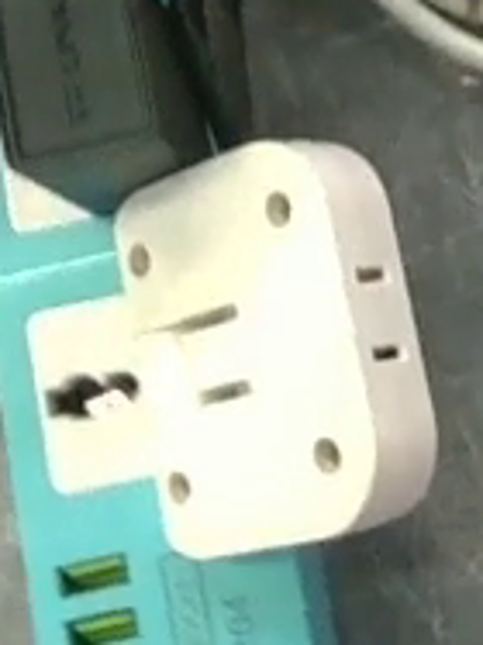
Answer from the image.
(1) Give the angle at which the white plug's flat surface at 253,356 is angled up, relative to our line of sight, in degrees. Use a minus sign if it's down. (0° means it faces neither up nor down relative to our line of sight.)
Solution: -6
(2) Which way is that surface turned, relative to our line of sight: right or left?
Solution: Left
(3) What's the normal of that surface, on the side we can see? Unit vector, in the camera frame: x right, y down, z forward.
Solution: x=-0.64, y=0.06, z=-0.77
